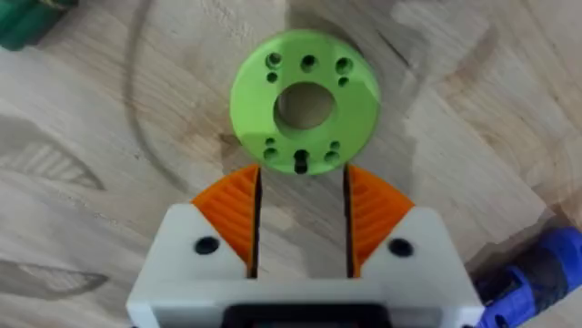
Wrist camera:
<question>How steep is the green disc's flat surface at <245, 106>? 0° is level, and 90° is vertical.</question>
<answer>0 degrees</answer>
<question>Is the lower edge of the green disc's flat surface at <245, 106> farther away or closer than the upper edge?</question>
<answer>farther away</answer>
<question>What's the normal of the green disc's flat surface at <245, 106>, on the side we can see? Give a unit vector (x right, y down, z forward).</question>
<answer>x=0.01, y=0.50, z=-0.87</answer>
